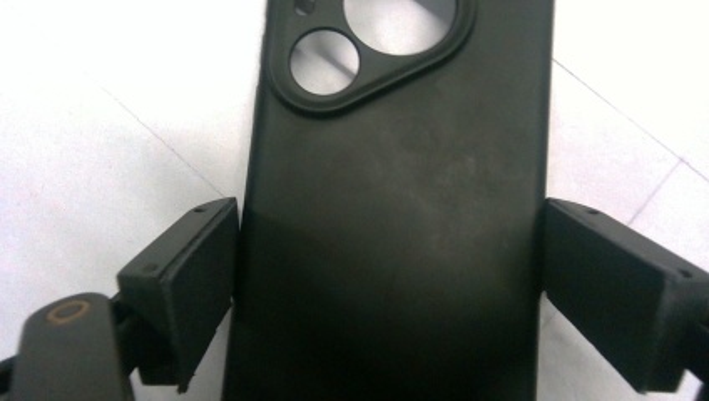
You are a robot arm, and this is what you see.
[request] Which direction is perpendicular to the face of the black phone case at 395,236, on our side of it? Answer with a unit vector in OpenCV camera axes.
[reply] [-0.03, -0.06, -1.00]
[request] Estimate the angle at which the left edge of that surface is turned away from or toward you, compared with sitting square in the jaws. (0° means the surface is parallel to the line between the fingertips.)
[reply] Away from me by 2°.
